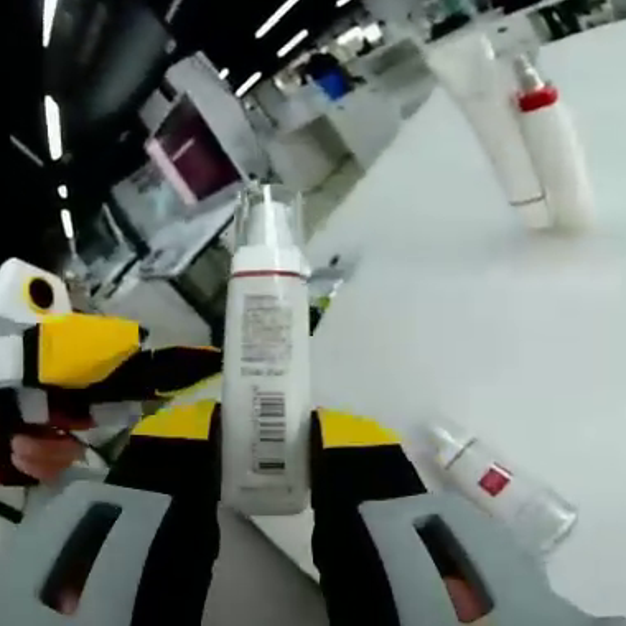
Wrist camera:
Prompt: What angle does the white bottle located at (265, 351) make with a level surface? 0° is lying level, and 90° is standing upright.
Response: 30°

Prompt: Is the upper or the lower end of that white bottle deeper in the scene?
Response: upper

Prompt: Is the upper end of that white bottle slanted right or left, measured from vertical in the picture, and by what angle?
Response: right by 2°

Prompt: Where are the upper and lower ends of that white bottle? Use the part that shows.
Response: (270, 185) and (261, 514)

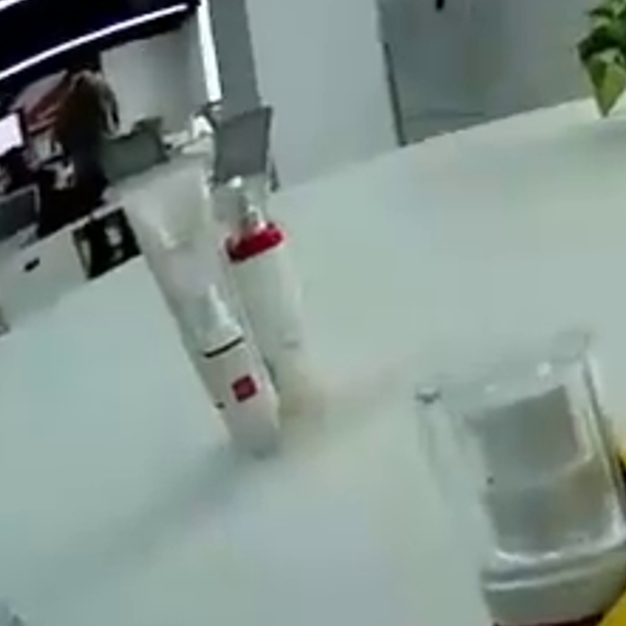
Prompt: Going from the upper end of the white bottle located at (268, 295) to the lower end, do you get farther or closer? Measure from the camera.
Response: farther

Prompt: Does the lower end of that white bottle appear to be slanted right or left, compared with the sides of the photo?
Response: right

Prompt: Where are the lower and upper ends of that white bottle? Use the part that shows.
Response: (303, 408) and (242, 181)

